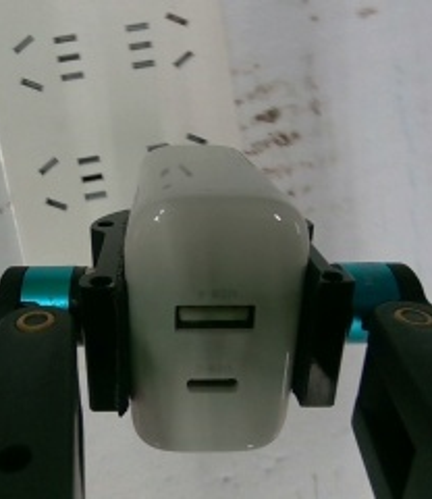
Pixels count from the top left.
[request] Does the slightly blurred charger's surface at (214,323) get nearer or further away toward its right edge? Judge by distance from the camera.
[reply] further away
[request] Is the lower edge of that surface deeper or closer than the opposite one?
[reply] deeper
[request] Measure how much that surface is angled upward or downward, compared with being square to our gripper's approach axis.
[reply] 1 degree downward
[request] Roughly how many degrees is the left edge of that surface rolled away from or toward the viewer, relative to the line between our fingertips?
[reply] 0 degrees
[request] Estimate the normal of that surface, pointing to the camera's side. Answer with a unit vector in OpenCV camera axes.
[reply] x=0.14, y=0.32, z=-0.94
